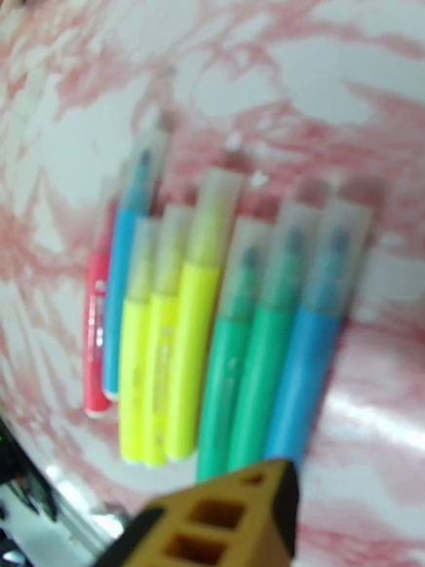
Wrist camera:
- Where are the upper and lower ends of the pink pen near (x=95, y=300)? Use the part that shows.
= (x=112, y=184) and (x=94, y=417)
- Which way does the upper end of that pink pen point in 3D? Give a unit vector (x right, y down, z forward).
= [0.20, -0.94, -0.28]
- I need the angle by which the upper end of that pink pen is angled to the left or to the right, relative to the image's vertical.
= To the right by 4°
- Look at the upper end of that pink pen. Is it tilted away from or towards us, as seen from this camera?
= Towards us
